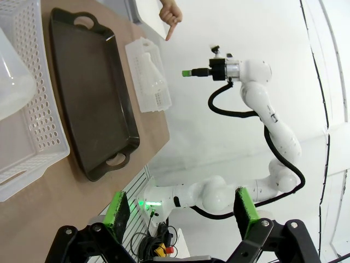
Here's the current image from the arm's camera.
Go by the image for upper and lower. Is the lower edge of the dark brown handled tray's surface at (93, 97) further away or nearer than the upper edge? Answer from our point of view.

Nearer.

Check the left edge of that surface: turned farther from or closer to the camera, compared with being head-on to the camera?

Closer to the camera.

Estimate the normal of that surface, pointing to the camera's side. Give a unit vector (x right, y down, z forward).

x=0.95, y=-0.18, z=-0.26

